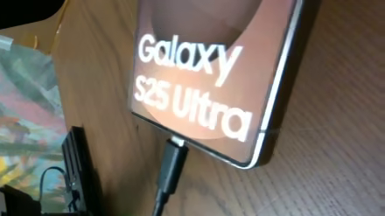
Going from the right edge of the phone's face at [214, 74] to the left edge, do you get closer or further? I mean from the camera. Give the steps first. Normal (right, down, forward): [-0.72, 0.02, -0.70]
Result: further
